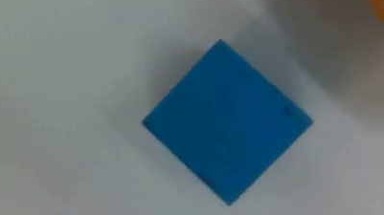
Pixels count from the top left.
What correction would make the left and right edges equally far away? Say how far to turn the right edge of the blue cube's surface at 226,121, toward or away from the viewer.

0°

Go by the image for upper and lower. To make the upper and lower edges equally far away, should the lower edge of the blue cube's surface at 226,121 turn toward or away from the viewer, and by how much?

Turn it away from the viewer by 2°

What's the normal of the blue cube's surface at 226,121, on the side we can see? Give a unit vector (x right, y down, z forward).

(-0.06, -0.05, -1.00)

